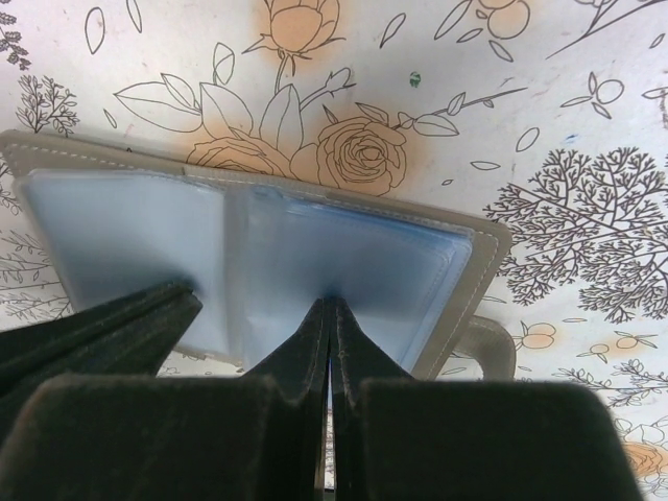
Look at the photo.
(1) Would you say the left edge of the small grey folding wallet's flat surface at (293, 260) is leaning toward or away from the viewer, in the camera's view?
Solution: Away
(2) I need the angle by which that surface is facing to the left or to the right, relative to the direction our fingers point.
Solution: 7 deg left
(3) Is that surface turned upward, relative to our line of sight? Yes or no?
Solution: No
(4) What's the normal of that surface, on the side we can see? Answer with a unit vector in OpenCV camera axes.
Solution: x=-0.13, y=0.61, z=-0.78
